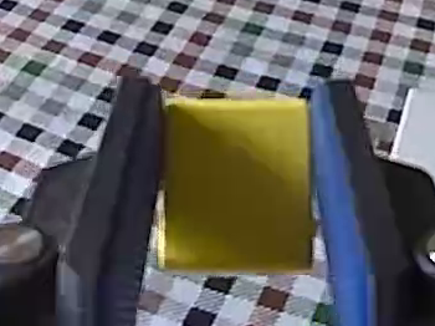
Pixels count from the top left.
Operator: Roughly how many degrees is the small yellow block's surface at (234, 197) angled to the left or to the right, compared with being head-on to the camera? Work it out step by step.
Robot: Normal (right, down, forward): (-0.07, 0.14, -0.99)
Result: 3 degrees left.
